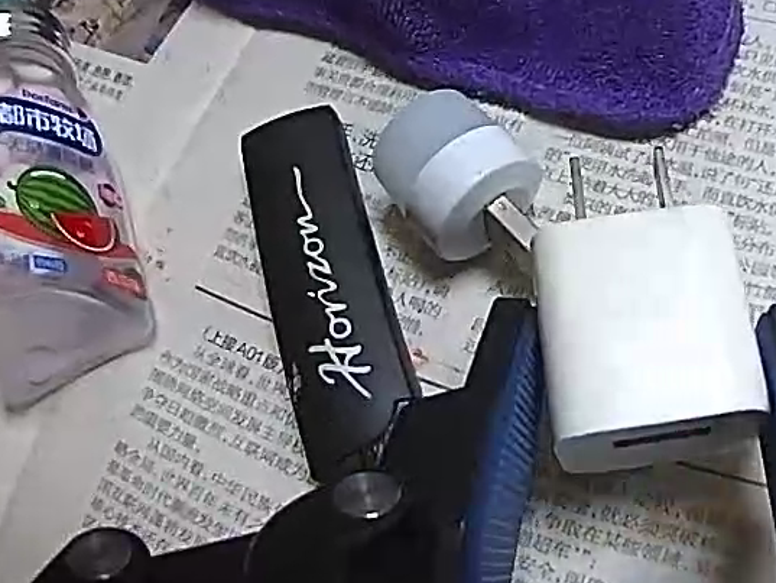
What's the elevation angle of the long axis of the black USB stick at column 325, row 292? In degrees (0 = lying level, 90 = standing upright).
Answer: 1°
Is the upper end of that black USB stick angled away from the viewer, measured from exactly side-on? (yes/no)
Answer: Yes
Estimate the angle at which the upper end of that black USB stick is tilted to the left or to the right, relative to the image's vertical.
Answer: To the left by 12°
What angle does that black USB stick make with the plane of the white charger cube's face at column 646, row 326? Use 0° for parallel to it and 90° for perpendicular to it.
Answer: 4°
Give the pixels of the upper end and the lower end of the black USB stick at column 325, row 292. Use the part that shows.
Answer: column 293, row 110 and column 368, row 472
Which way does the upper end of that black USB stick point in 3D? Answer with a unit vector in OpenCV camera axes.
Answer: [-0.21, -0.86, 0.47]
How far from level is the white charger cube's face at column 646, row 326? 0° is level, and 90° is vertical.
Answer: 4°
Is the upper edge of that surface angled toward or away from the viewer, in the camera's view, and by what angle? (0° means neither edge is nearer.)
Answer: Away from the viewer by 19°
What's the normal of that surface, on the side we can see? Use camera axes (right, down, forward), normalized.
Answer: [-0.24, -0.36, -0.90]
